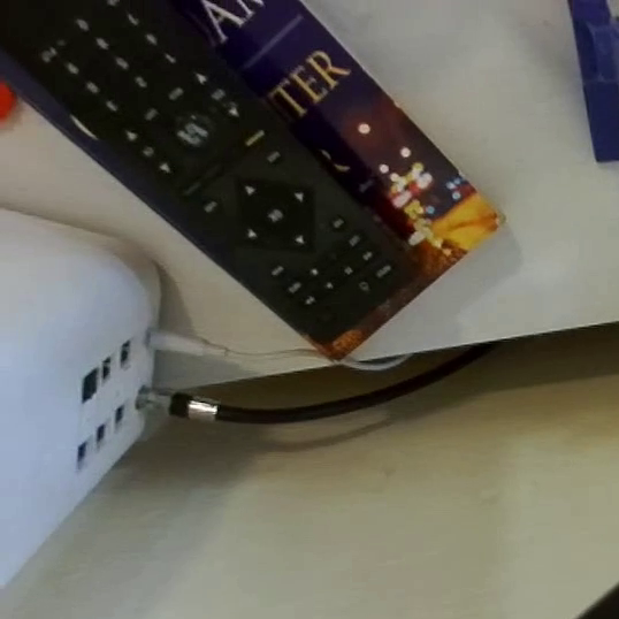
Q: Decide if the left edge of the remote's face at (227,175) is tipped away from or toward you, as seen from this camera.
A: away
